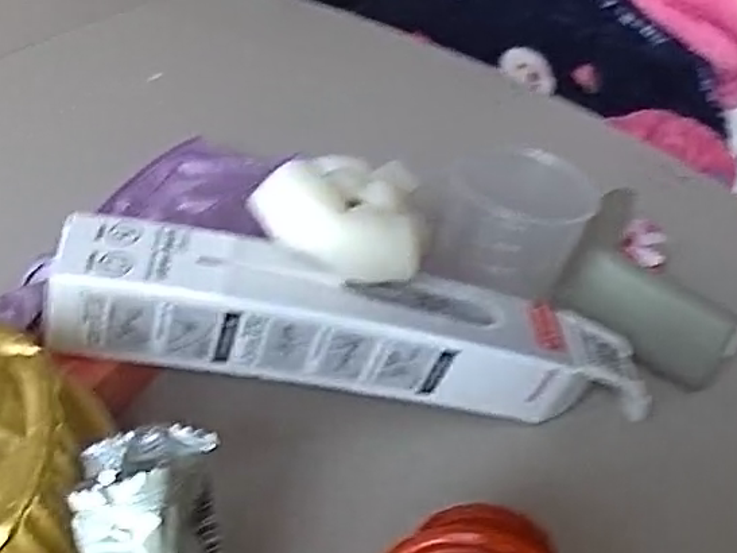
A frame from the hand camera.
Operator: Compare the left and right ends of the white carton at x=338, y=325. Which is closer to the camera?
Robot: Left
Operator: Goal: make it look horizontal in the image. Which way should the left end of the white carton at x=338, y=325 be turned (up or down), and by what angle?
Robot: Turn it down by 10 degrees
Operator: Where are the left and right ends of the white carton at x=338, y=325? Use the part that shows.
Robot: x=46, y=285 and x=629, y=391
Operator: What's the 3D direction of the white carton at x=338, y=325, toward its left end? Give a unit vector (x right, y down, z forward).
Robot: [-0.95, -0.22, -0.22]
